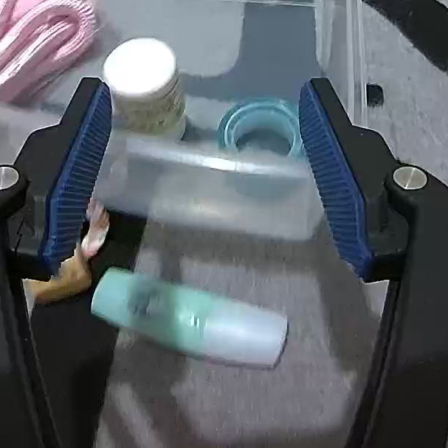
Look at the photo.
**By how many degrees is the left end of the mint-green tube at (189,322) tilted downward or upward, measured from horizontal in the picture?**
17° upward

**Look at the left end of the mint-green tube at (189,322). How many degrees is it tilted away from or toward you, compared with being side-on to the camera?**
10° away from me

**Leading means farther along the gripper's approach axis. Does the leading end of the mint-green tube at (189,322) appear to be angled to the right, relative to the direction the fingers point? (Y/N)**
N

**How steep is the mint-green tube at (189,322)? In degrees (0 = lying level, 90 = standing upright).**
0°

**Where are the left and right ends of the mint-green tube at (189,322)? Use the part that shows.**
(96,287) and (284,346)

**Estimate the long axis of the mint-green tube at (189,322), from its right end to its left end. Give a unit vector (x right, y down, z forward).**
[-0.95, -0.27, 0.17]

